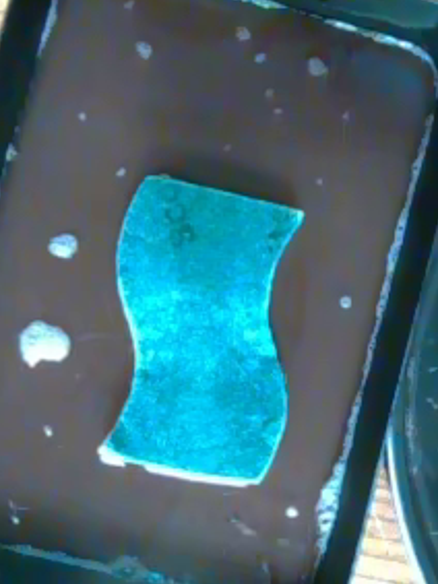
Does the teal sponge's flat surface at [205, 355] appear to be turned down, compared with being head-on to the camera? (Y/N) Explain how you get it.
Normal (right, down, forward): (-0.02, 0.08, -1.00)
Result: Y
